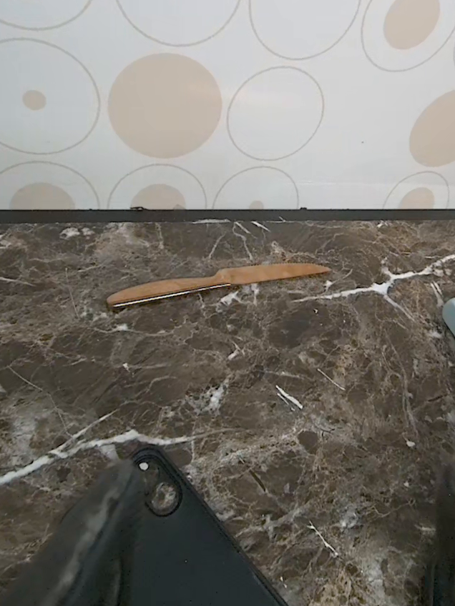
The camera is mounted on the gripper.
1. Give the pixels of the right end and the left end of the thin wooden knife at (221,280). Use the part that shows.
(328,263) and (106,299)
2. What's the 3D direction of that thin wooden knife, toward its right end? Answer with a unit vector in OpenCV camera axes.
x=0.93, y=-0.15, z=0.32
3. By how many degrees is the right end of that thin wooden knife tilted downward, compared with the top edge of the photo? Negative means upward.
-9
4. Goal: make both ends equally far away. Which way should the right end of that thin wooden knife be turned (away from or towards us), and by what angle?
Turn it 19 degrees towards us.
